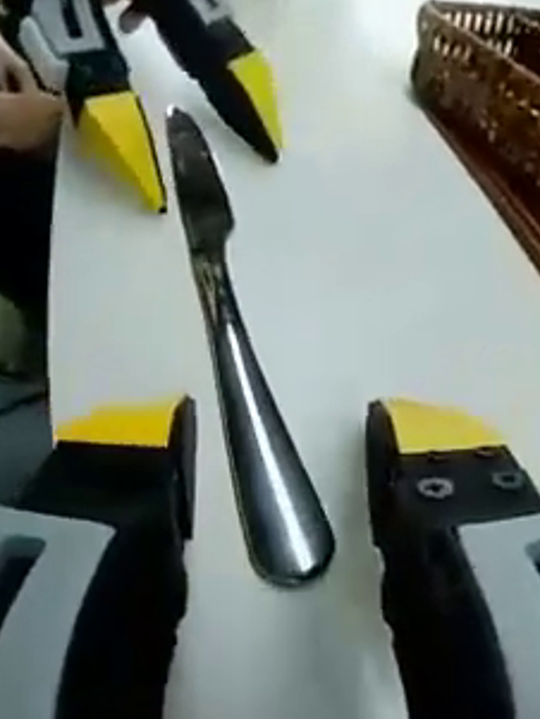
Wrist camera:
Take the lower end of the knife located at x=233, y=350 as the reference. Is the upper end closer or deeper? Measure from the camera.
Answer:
deeper
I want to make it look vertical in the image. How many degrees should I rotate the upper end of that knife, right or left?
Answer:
turn it right by 13 deg
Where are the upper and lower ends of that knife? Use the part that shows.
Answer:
x=183, y=106 and x=293, y=587
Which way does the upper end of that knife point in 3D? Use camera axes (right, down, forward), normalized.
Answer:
x=-0.22, y=-0.81, z=0.54
